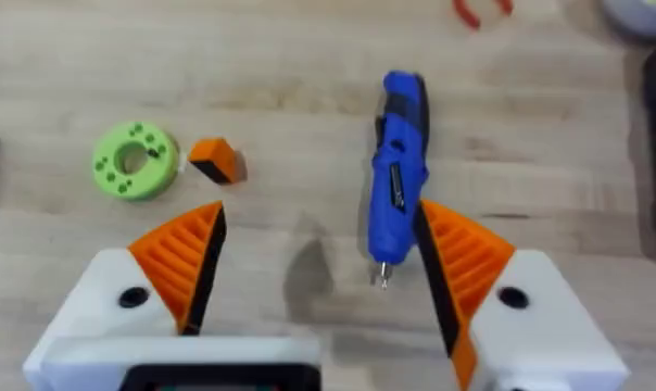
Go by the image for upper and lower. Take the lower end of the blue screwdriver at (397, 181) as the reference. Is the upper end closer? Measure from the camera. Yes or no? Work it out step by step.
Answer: Ends: upper (413, 71); lower (382, 288)
Axis, lower to upper (right, down, forward): x=0.19, y=-0.94, z=0.28
Result: no
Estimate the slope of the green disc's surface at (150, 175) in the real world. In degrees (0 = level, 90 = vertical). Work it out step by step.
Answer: Normal (right, down, forward): x=-0.04, y=-0.25, z=-0.97
Up: x=-0.03, y=-0.25, z=-0.97
Result: 1 deg
